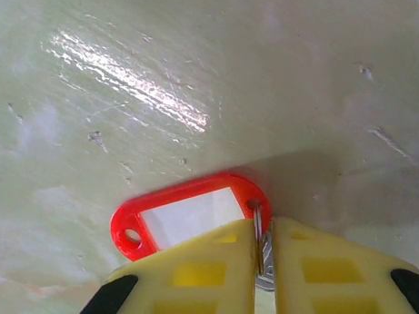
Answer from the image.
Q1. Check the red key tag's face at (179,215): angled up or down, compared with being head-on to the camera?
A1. Down.

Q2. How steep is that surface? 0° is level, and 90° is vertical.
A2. 2°.

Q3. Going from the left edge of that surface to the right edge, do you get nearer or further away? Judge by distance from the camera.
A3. Nearer.

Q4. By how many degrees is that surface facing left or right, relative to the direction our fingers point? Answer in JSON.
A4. {"direction": "left", "degrees": 5}

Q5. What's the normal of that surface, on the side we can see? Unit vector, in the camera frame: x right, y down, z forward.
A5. (-0.21, 0.45, -0.87)

